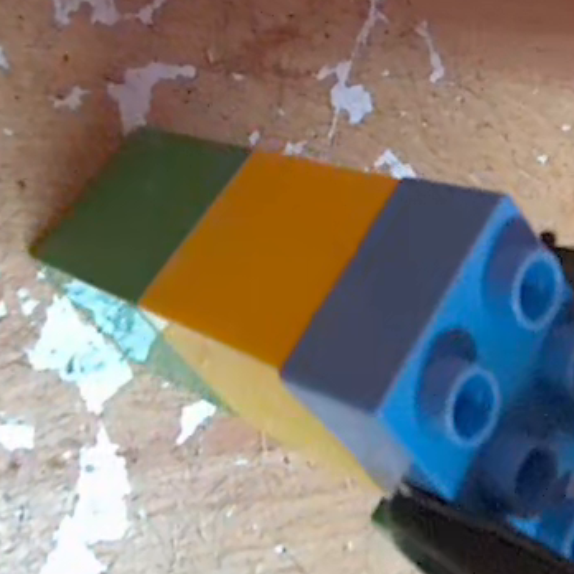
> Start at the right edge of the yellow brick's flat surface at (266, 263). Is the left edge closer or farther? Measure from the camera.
Farther
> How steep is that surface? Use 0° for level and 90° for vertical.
89 degrees
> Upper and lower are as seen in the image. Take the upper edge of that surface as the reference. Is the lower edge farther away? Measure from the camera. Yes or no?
No
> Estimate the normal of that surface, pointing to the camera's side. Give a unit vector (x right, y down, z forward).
x=-0.59, y=-0.56, z=-0.58
